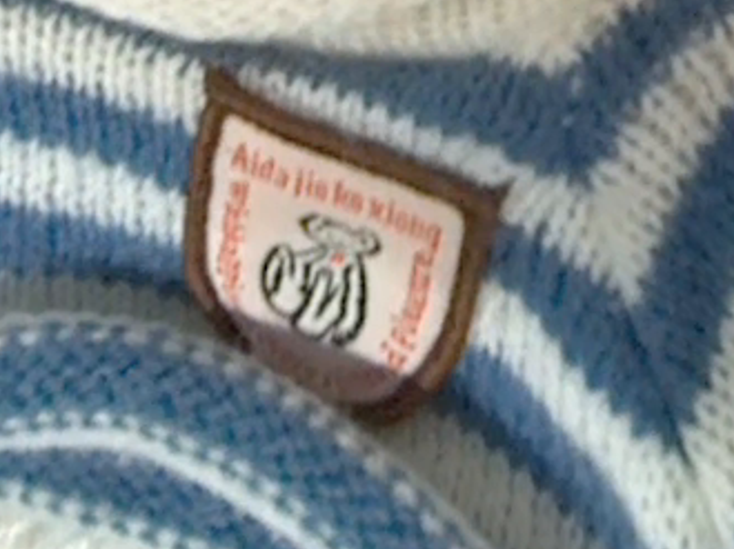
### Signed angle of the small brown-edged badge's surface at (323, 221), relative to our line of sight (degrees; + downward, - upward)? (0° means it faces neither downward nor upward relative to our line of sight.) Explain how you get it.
Normal (right, down, forward): x=-0.34, y=0.67, z=-0.66
Result: 44

